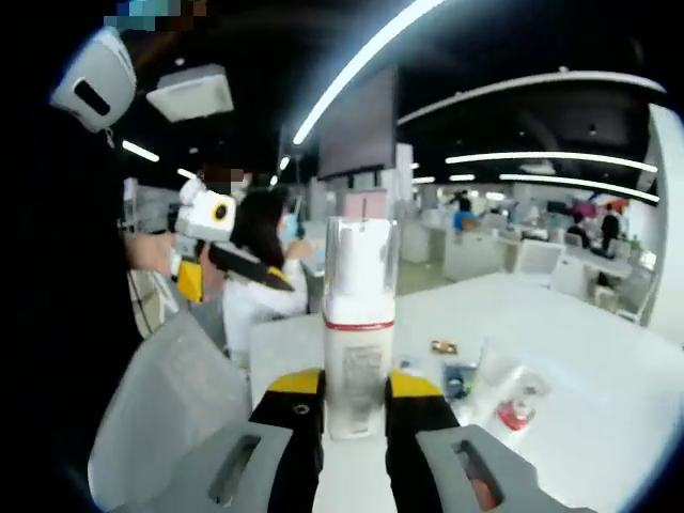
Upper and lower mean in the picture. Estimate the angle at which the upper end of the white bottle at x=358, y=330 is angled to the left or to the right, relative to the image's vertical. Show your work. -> Ends: upper x=355, y=218; lower x=360, y=440
Result: 1° to the left
